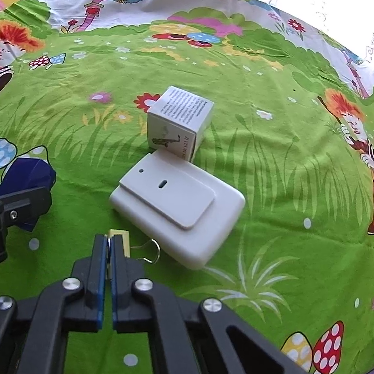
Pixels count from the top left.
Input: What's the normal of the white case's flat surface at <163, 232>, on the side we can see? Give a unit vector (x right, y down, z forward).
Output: [0.01, -0.50, -0.86]
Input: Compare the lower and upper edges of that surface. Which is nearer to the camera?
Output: Lower.
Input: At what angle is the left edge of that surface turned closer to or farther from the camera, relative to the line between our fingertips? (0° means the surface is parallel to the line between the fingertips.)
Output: Farther by 16°.
